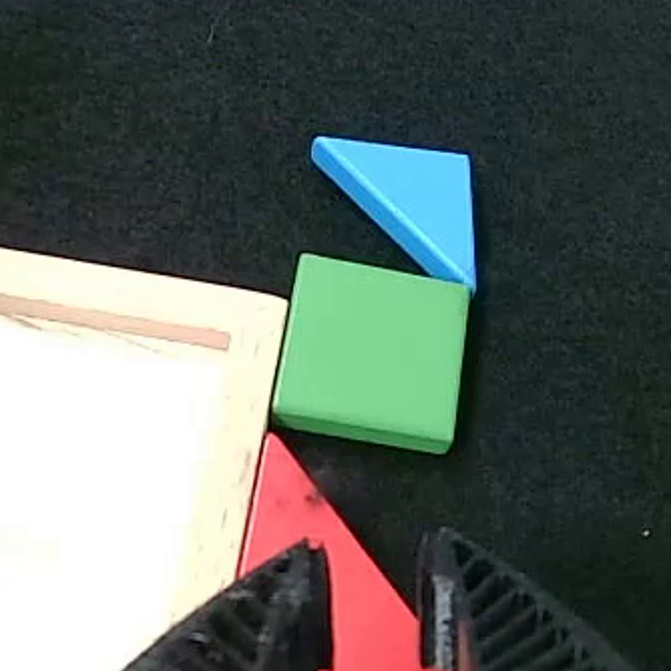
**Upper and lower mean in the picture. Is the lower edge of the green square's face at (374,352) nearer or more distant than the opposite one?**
Nearer

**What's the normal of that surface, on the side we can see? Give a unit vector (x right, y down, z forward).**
(0.06, -0.46, -0.89)

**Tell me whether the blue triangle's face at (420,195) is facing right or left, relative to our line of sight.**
Right

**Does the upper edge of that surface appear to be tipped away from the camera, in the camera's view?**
Yes

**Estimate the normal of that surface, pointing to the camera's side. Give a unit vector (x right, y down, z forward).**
(0.10, -0.44, -0.89)

